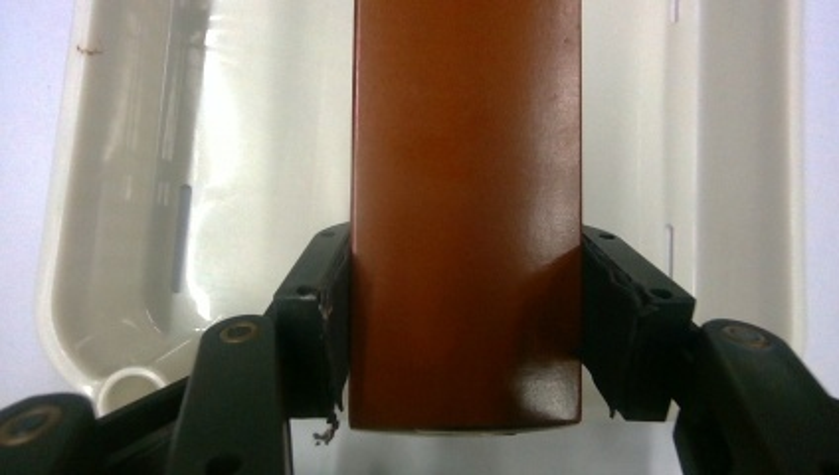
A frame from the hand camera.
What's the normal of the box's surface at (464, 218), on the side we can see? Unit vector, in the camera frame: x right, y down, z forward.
[0.03, -0.01, -1.00]
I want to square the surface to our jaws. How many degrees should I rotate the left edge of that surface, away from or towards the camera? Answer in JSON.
{"turn": "away", "degrees": 1}
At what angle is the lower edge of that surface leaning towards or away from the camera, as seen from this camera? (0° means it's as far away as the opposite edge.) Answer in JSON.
{"direction": "towards", "degrees": 3}
